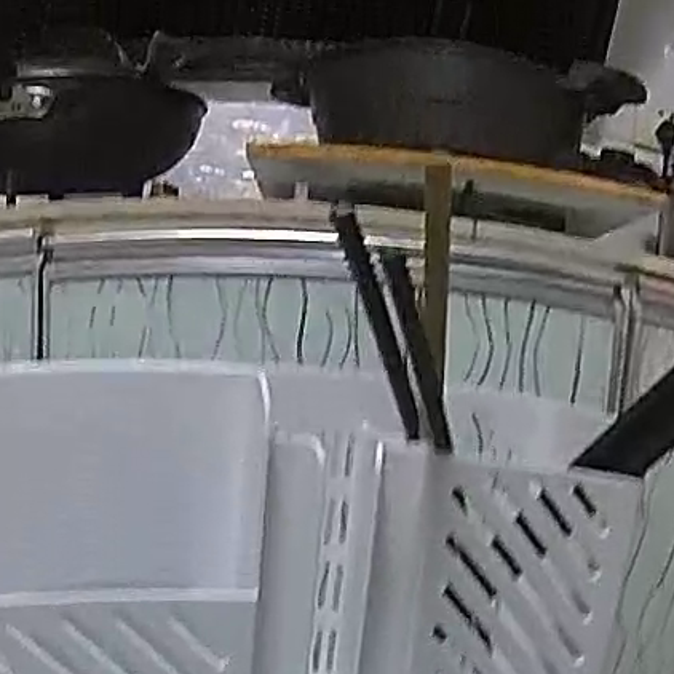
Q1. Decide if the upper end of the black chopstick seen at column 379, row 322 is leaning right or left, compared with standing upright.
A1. Left.

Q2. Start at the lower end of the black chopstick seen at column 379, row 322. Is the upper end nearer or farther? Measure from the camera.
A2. Nearer.

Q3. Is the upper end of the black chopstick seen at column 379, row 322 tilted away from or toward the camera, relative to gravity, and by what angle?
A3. Toward by 13 deg.

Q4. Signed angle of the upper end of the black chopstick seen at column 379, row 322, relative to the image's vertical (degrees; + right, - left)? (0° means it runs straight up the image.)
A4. -19

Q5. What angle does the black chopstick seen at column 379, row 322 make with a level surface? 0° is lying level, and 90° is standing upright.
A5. 65 deg.

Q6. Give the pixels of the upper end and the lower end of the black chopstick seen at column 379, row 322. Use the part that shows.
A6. column 338, row 205 and column 418, row 440

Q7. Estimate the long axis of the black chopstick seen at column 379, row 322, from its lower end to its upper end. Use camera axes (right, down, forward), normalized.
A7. [-0.29, -0.94, -0.18]

